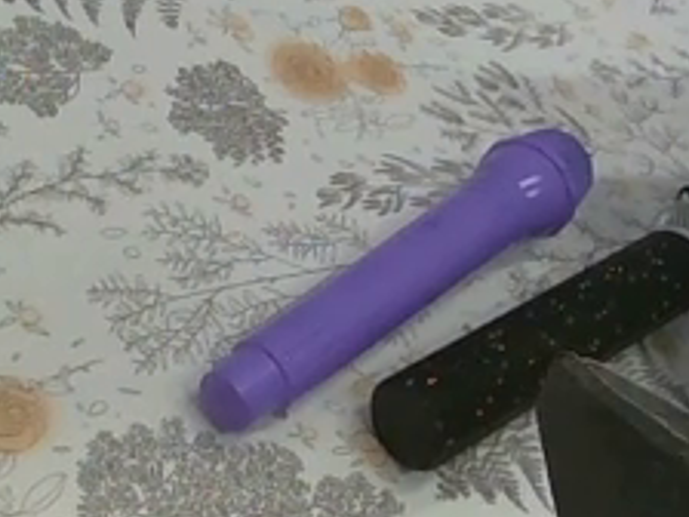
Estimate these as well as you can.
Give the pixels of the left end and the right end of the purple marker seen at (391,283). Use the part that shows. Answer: (206,416) and (582,146)
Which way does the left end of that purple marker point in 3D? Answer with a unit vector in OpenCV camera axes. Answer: (-0.63, 0.43, -0.65)
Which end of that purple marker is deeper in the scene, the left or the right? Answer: Right
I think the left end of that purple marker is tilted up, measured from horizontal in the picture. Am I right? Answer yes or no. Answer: No
